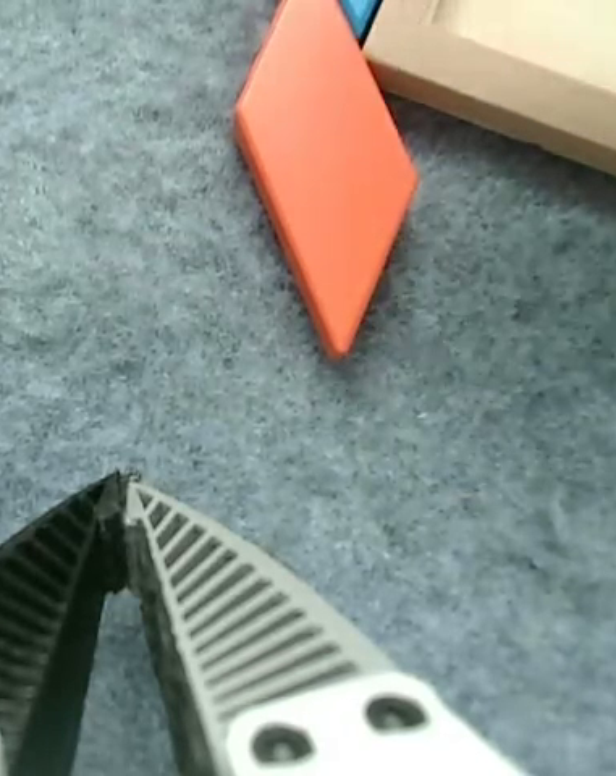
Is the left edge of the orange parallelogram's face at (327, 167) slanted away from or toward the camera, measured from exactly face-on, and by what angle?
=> 8° toward
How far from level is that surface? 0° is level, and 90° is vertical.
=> 1°
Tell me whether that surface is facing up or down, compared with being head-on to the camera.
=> up
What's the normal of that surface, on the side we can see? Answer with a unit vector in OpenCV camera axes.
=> [0.11, -0.07, -0.99]
